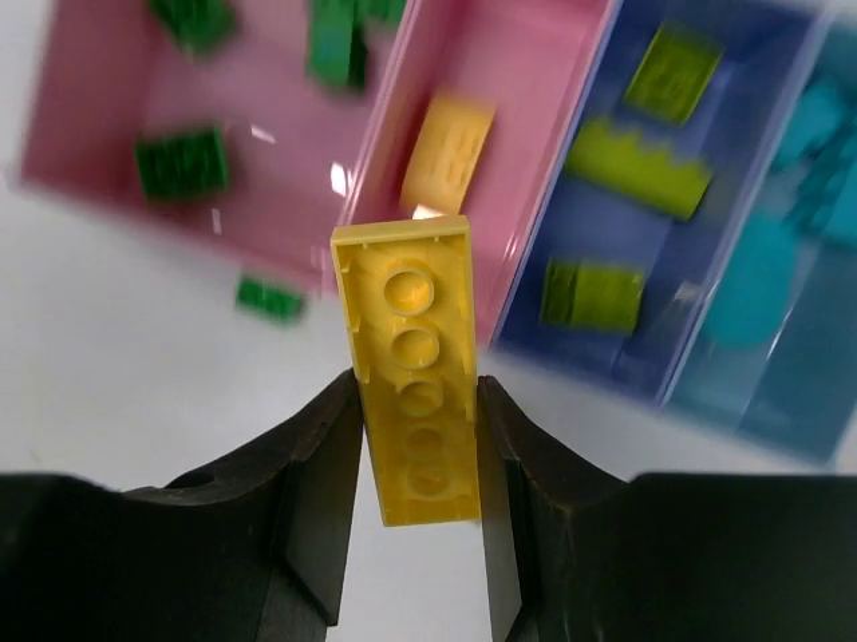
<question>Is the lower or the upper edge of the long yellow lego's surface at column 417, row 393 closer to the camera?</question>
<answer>Upper.</answer>
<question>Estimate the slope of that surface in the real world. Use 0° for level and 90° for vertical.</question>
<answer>18°.</answer>
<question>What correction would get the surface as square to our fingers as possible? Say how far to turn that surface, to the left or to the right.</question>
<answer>Turn it 3° left.</answer>
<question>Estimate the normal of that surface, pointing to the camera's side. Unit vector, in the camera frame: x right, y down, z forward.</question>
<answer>(0.01, 0.41, -0.91)</answer>
